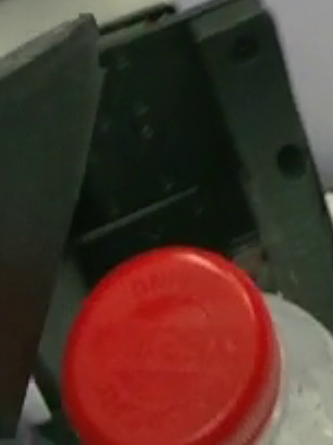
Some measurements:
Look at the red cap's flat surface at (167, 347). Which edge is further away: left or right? the left edge
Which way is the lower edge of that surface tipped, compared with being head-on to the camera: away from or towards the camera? towards
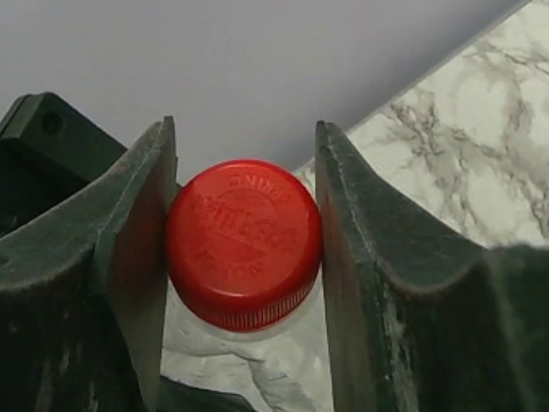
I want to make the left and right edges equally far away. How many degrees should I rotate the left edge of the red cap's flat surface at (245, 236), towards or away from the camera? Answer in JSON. {"turn": "towards", "degrees": 3}
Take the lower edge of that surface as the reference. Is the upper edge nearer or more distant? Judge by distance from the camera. more distant
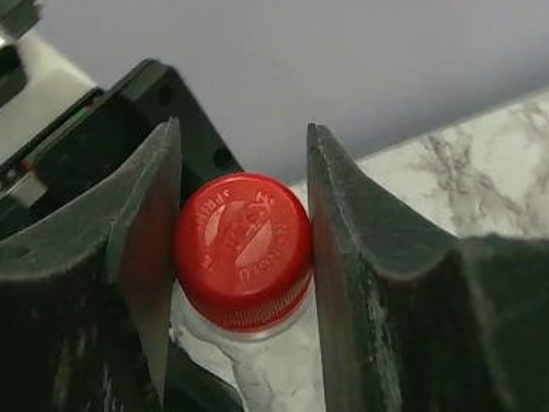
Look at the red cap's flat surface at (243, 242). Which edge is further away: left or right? the left edge
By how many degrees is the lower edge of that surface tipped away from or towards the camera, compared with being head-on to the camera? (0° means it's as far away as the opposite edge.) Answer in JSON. {"direction": "towards", "degrees": 18}
